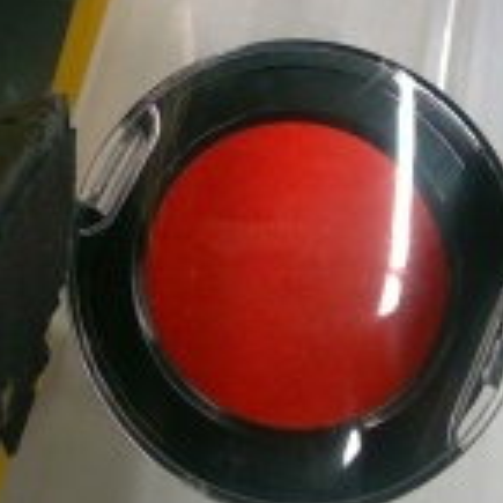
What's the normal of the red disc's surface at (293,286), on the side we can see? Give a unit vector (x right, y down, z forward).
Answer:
[0.02, -0.11, -0.99]
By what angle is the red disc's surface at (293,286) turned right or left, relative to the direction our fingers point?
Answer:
left by 1°
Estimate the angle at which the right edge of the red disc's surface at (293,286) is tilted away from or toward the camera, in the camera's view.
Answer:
away by 4°
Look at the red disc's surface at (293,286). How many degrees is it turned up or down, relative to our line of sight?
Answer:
up by 4°
